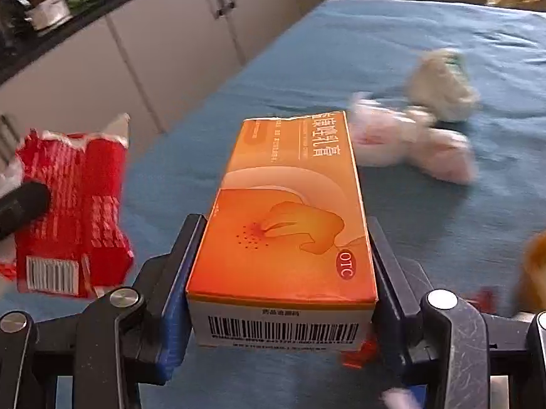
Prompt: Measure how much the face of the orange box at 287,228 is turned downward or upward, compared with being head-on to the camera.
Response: Up by 48 degrees.

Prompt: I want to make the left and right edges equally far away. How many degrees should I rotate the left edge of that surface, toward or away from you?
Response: Turn it toward me by 2 degrees.

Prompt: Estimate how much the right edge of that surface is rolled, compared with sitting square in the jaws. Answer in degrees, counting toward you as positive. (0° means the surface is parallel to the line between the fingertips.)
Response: 3

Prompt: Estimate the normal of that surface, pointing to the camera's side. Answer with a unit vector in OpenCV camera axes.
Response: (-0.05, -0.78, -0.62)

